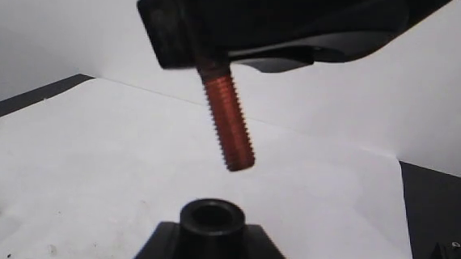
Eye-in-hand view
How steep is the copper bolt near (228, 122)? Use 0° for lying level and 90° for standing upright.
62°

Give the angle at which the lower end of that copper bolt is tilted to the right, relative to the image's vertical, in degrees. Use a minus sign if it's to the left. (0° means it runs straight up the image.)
15

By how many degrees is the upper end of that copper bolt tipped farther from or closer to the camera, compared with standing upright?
farther from the camera by 15°

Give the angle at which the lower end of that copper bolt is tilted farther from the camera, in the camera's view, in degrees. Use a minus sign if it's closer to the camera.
7

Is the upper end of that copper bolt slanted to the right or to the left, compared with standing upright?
to the left

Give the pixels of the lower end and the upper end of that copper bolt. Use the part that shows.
(241, 170) and (216, 74)

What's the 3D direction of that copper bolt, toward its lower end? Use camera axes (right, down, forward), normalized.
(0.25, 0.96, 0.14)

